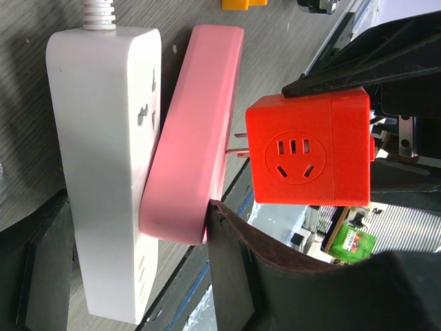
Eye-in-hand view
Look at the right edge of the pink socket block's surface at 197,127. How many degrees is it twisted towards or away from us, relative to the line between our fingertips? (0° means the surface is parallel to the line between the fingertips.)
towards us by 6°
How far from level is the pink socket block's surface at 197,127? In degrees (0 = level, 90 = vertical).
73°
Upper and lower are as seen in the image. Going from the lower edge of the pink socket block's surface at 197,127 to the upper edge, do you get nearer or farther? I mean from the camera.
farther
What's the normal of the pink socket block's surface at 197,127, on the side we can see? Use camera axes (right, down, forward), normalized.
x=0.10, y=-0.44, z=-0.89
